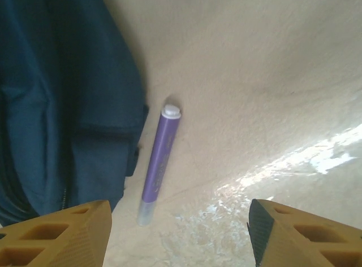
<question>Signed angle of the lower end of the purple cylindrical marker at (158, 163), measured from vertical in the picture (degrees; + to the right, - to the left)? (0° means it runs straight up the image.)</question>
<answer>-13</answer>
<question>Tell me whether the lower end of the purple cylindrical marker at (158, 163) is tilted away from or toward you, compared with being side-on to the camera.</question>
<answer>away</answer>
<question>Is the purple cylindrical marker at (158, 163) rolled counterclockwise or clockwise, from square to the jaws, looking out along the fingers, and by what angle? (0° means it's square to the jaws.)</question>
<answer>14 deg CW</answer>
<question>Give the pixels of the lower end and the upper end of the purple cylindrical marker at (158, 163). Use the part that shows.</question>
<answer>(143, 226) and (171, 105)</answer>
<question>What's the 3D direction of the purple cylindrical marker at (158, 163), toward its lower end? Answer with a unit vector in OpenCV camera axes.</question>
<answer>(-0.23, 0.82, 0.52)</answer>
